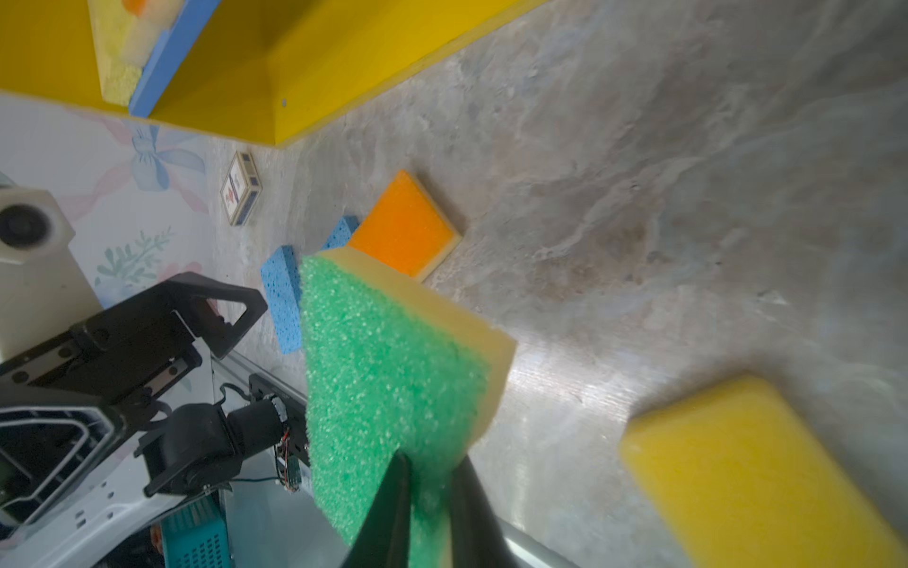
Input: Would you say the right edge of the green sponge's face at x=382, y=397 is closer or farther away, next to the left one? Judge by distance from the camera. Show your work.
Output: Normal (right, down, forward): (-0.59, 0.15, -0.80)
Result: Closer.
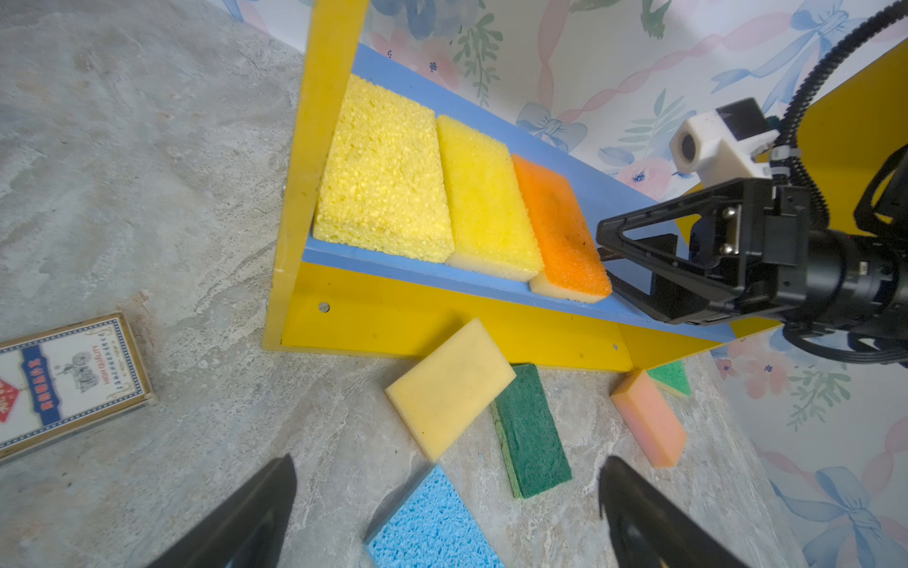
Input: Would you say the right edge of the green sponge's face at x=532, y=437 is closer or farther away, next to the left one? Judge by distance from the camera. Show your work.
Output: Normal (right, down, forward): (0.49, -0.49, -0.72)
Result: Farther away.
